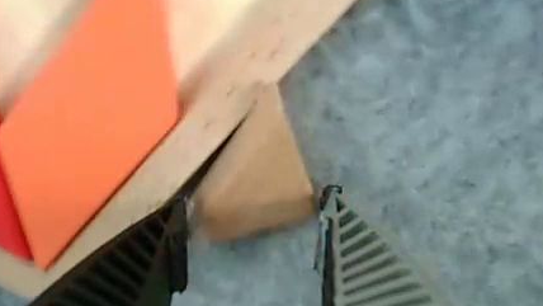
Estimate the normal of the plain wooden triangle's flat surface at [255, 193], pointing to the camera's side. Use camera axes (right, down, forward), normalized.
[0.17, 0.67, -0.72]
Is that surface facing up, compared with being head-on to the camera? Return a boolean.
False
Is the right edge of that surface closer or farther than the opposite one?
Farther.
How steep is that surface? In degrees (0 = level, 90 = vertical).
14°.
